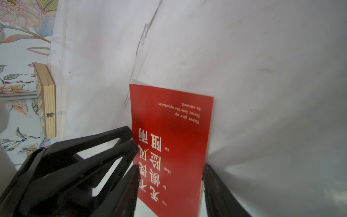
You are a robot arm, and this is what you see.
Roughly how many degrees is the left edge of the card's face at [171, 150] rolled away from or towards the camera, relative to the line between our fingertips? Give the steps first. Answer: Normal (right, down, forward): (-0.57, 0.16, -0.81)
Line between the fingertips: (1.00, 0.01, 0.03)
Result: away by 36 degrees
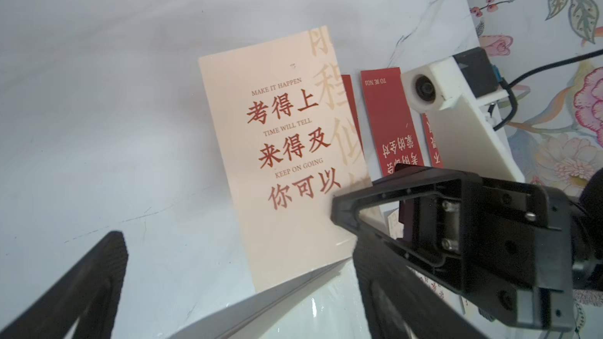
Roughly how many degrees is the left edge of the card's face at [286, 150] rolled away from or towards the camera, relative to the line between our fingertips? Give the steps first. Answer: Normal (right, down, forward): (0.36, 0.13, -0.93)
Line between the fingertips: (0.98, -0.03, 0.19)
Result: towards by 9 degrees
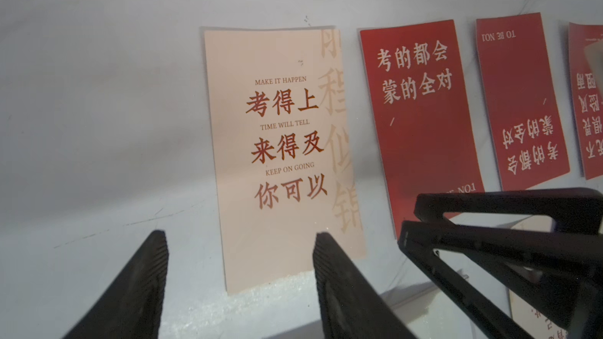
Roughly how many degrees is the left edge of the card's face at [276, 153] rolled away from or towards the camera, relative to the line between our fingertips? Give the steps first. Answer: Normal (right, down, forward): (0.46, 0.14, -0.88)
Line between the fingertips: (0.98, -0.03, 0.19)
Result: towards by 16 degrees
